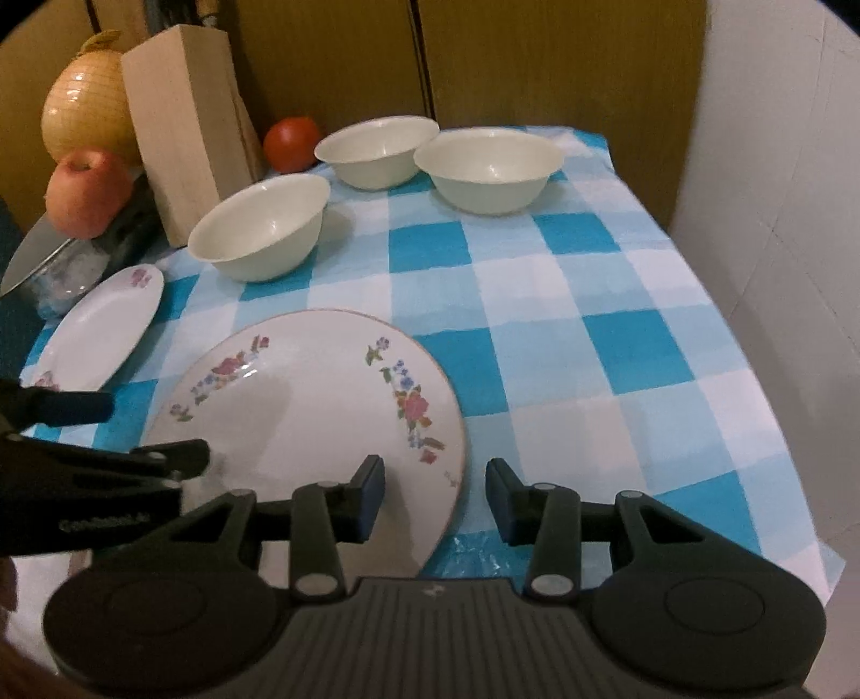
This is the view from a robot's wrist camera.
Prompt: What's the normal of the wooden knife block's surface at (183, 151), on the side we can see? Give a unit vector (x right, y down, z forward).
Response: x=0.09, y=0.60, z=-0.79

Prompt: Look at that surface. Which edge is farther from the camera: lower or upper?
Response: Lower.

